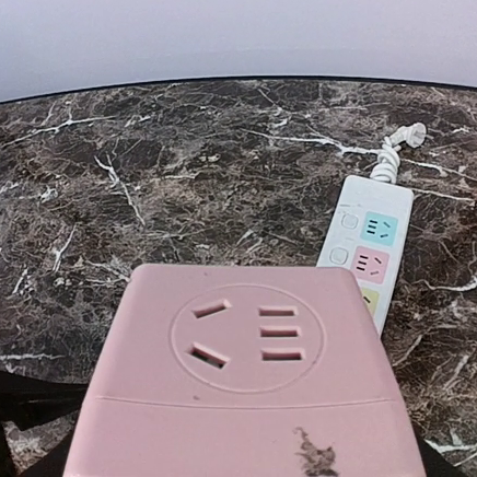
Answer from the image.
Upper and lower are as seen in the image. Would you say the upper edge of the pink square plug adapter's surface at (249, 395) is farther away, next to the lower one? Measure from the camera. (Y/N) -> Y
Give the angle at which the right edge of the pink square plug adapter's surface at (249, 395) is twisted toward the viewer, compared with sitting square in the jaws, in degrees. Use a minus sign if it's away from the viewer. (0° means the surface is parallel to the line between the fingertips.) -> -2
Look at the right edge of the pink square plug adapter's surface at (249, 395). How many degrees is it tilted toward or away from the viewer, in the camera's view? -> 3 degrees away from the viewer
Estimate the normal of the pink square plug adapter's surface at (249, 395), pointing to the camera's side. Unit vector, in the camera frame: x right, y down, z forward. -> [0.03, -0.86, -0.51]
